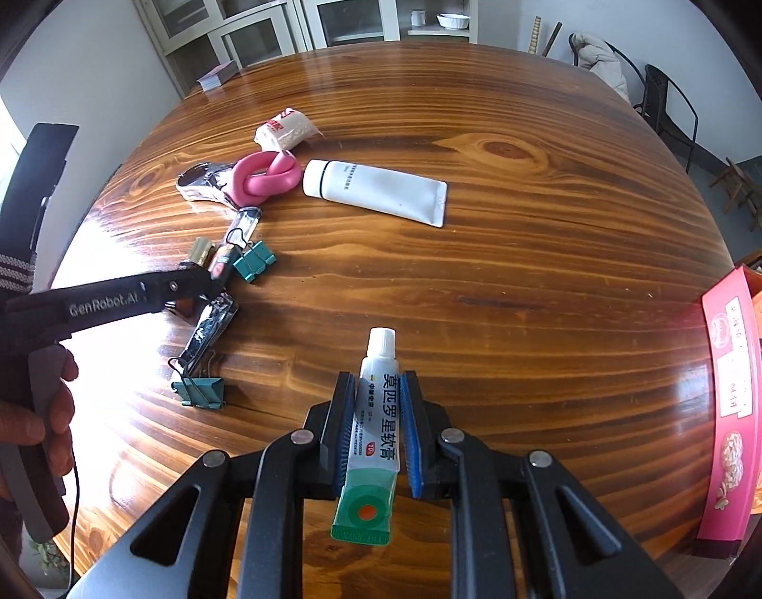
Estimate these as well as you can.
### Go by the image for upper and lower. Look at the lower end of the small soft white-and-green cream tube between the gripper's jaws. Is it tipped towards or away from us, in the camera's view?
Towards us

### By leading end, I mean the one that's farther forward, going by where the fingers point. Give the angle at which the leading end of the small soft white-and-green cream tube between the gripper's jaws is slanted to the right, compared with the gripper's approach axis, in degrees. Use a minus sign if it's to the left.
6

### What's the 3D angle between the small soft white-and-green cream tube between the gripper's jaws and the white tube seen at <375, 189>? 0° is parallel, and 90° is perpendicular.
89 deg

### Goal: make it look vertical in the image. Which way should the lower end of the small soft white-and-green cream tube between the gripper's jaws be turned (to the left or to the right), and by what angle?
Turn it 6 deg to the right

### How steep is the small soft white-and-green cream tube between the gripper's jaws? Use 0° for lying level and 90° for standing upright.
21 deg

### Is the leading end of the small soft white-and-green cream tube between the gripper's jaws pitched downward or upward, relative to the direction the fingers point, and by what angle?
30 deg upward

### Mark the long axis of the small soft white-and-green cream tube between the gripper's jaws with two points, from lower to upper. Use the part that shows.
<363, 544> and <384, 328>

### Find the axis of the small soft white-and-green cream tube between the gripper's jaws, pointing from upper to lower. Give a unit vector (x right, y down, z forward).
x=-0.07, y=0.68, z=-0.73

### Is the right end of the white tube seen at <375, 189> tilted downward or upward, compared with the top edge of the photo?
Downward

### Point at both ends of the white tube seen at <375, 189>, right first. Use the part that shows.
<447, 207> and <303, 175>

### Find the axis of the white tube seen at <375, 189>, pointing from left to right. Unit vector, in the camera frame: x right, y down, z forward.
x=0.97, y=0.22, z=0.08

